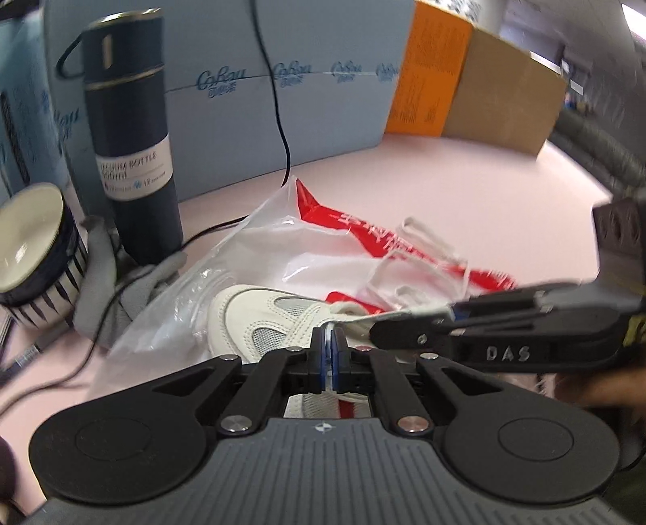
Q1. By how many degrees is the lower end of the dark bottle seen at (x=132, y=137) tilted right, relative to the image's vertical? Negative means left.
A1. 7

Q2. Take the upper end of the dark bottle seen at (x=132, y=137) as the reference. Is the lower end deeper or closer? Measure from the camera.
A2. Deeper.

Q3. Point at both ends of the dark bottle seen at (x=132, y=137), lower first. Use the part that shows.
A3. (x=159, y=262) and (x=127, y=11)

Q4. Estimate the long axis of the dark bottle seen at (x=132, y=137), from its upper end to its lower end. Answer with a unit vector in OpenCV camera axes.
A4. (-0.16, 0.70, 0.70)

